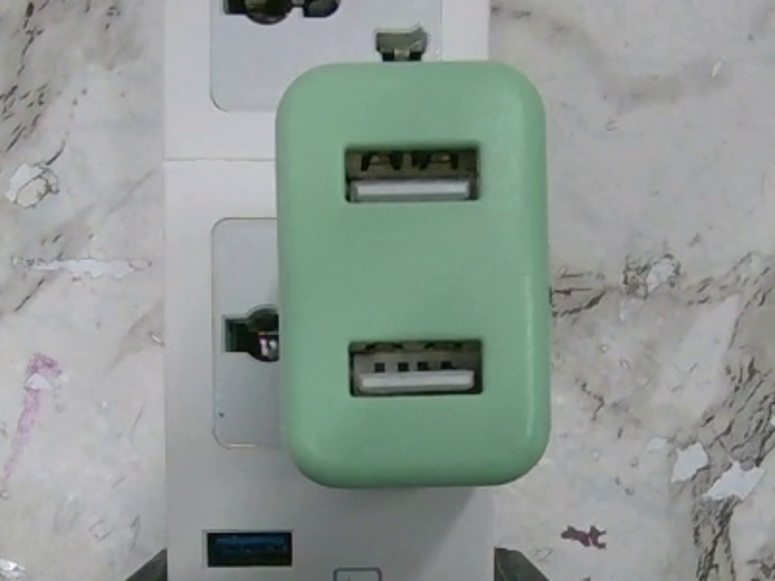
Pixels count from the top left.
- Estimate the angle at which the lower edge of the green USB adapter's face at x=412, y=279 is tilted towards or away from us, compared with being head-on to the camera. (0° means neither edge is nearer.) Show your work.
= Normal (right, down, forward): x=-0.01, y=-0.15, z=-0.99
Result: 9° towards
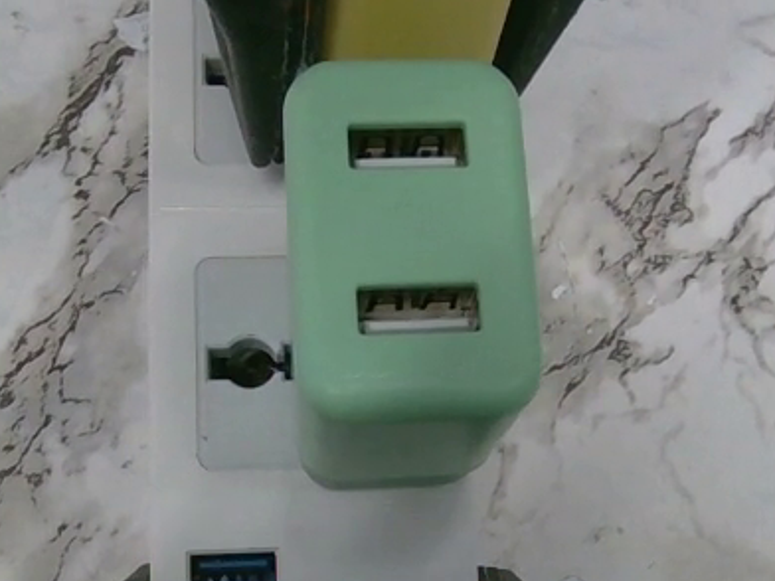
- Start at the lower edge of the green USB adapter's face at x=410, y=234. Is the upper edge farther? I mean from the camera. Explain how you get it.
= Normal (right, down, forward): x=0.08, y=-0.40, z=-0.91
Result: yes
